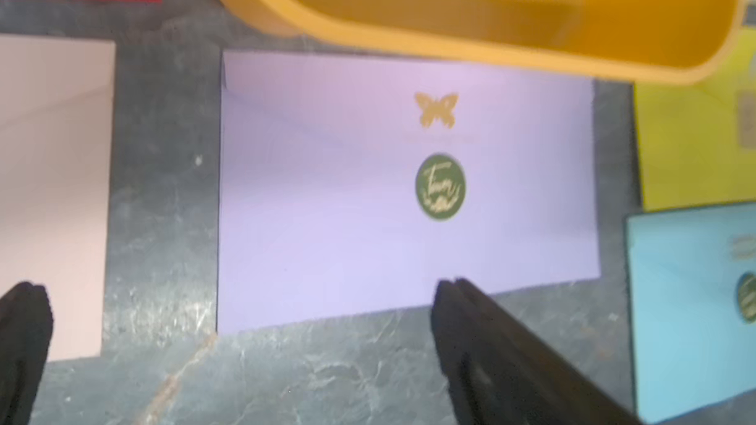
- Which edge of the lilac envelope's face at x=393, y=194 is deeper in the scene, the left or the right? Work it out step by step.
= Normal (right, down, forward): x=0.56, y=0.23, z=-0.79
Result: The right edge.
